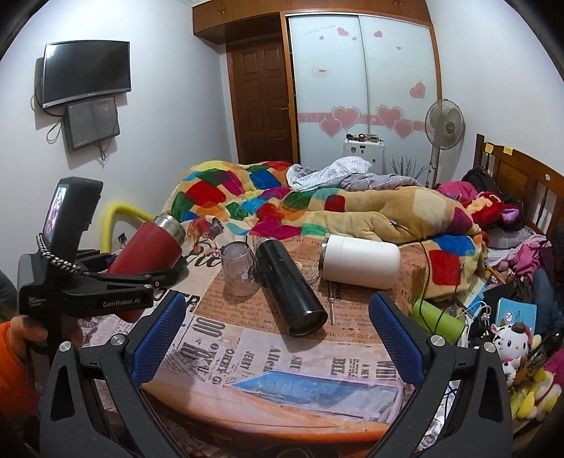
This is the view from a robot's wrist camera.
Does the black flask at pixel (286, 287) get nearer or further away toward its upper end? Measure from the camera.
Further away
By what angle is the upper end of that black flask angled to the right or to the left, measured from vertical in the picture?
Left by 28 deg
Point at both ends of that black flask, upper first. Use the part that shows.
(262, 240) and (312, 334)
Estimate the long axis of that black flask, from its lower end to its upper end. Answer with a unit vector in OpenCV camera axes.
x=-0.35, y=-0.49, z=0.80
